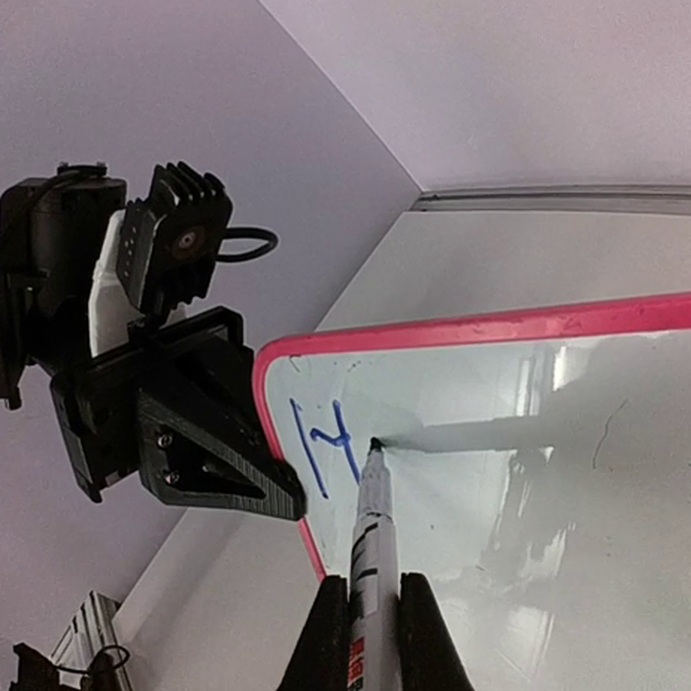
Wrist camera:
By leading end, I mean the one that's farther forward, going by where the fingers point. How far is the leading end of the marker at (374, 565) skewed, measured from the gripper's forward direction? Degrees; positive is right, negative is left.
0
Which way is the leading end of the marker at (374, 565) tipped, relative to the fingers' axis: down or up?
down
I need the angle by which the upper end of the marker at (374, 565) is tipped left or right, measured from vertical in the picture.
0°
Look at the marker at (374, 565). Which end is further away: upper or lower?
upper
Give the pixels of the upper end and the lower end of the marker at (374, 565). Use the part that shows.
(375, 439) and (373, 690)
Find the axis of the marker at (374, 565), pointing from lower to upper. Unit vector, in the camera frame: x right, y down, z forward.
[0.06, -0.27, 0.96]
